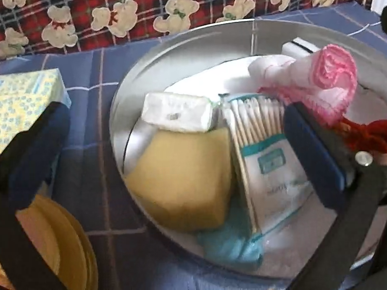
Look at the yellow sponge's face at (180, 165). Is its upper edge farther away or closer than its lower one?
Farther away.
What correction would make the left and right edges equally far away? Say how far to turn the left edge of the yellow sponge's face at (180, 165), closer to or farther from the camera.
Turn it closer to the camera by 12°.
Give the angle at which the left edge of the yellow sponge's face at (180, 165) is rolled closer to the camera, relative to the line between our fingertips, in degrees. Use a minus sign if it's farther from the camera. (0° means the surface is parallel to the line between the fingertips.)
-11
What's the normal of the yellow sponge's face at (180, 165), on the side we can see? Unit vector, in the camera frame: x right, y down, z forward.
(-0.13, -0.66, -0.74)
